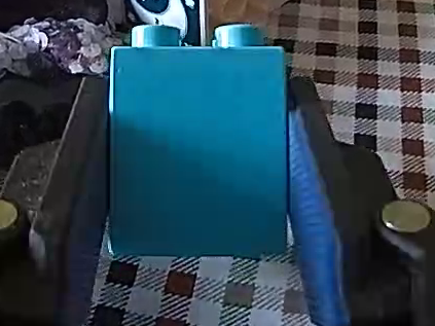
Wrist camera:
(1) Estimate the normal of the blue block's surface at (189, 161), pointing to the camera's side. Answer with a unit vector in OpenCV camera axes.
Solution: [0.00, 0.14, -0.99]
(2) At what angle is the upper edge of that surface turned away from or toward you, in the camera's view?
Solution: toward me by 8°
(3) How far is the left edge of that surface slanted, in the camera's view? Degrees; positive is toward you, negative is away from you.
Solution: -2
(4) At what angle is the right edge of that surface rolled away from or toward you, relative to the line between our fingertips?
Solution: toward me by 2°
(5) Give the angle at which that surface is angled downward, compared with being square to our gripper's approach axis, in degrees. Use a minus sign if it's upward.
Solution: -28
